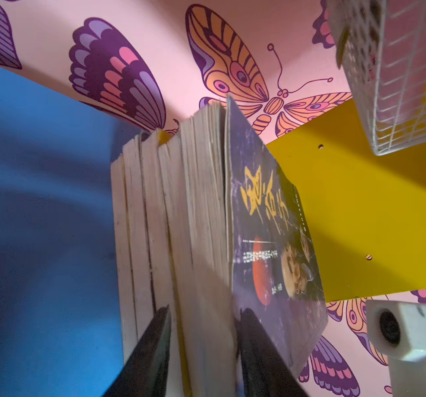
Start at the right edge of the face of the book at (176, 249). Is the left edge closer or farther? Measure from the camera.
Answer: farther
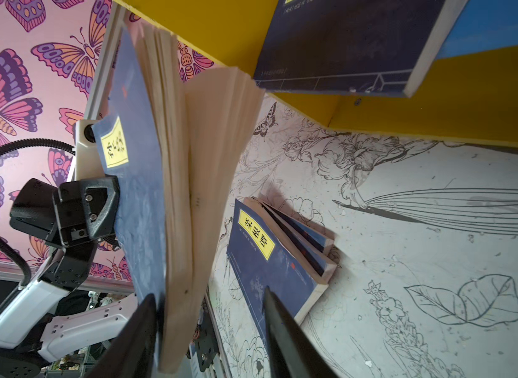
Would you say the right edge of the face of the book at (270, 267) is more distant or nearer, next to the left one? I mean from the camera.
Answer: nearer
